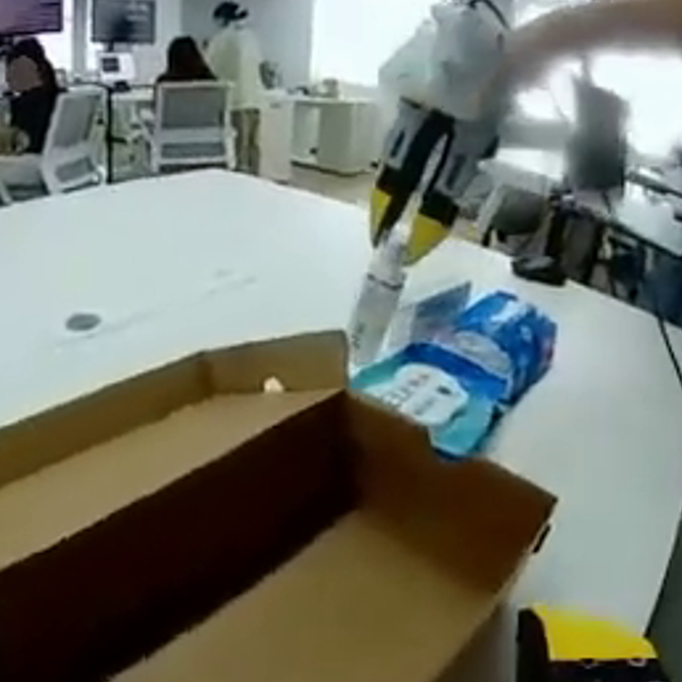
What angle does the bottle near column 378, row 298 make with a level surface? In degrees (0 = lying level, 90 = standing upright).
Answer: 82 deg
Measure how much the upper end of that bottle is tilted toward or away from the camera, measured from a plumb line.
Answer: away by 2 deg
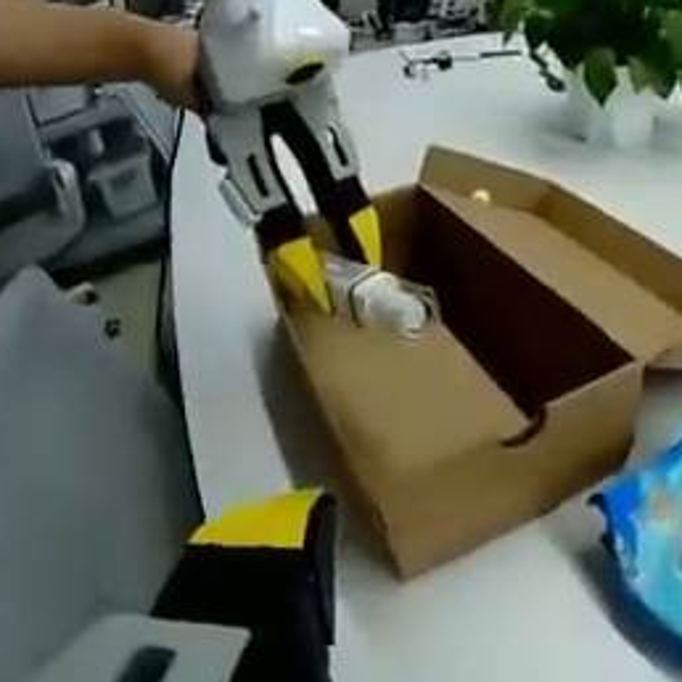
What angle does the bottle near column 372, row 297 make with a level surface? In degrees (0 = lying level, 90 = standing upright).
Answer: 4 deg
